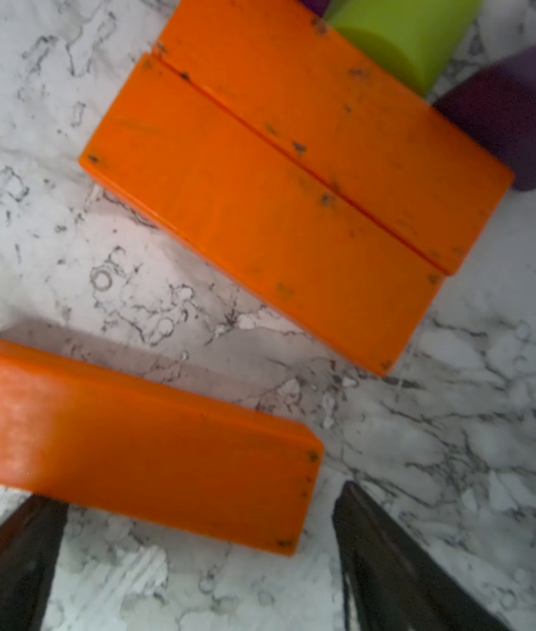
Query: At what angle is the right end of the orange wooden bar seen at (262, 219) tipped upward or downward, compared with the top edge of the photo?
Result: Downward by 38°.
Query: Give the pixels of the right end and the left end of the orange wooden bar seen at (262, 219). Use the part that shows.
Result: (415, 339) and (108, 99)
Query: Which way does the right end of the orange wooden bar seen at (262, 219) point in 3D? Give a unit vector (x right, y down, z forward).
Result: x=0.79, y=0.57, z=0.23
